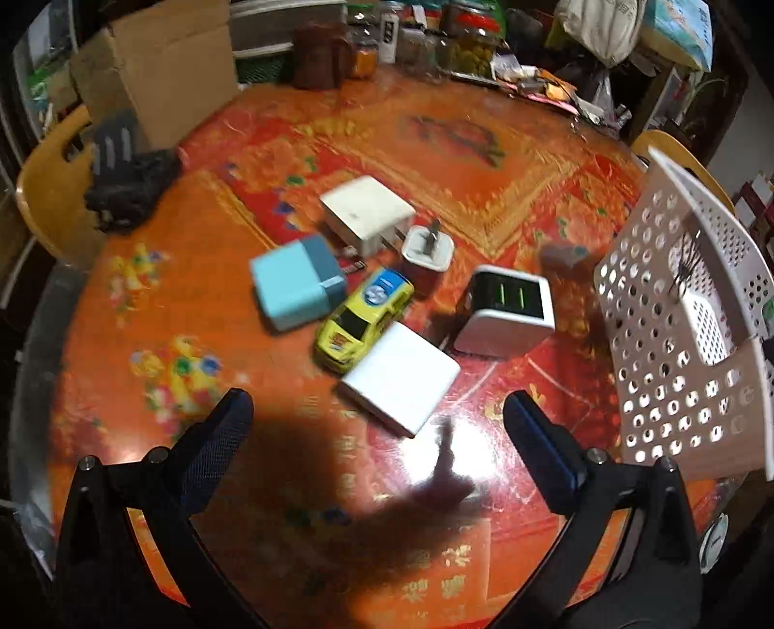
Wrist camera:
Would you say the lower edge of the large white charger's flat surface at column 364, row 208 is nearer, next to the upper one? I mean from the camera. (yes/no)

Yes.

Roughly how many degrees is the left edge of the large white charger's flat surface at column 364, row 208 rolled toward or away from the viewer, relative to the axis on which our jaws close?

2° toward.

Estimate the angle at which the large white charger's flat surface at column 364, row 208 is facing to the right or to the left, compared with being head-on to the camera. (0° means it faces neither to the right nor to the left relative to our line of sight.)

1° right.

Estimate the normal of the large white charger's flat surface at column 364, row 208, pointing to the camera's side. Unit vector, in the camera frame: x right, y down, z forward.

x=0.07, y=-0.46, z=-0.89

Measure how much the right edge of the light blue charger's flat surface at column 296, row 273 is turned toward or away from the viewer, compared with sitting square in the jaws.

3° away.

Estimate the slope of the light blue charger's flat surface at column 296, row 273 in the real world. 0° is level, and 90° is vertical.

2°.

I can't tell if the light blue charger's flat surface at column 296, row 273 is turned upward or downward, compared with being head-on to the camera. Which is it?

Up.

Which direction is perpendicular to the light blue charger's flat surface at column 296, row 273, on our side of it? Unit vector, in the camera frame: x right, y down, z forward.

x=0.10, y=-0.43, z=-0.90

